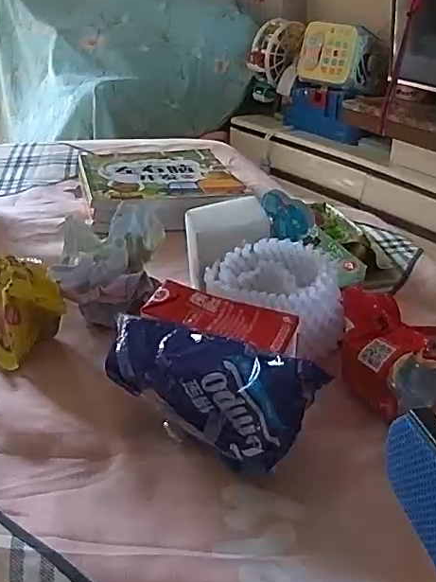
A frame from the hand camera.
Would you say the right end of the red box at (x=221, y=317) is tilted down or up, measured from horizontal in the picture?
down
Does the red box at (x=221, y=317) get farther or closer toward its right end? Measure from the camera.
closer
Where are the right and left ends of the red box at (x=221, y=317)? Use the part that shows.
(x=296, y=339) and (x=146, y=294)
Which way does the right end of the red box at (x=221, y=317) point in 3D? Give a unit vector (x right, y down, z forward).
[0.91, 0.26, -0.33]
